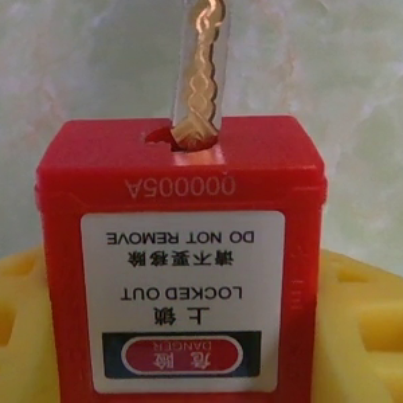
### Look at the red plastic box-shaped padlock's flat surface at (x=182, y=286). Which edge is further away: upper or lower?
lower

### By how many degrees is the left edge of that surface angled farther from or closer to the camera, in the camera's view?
1° closer

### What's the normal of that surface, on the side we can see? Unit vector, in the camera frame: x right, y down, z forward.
x=0.05, y=0.45, z=-0.89

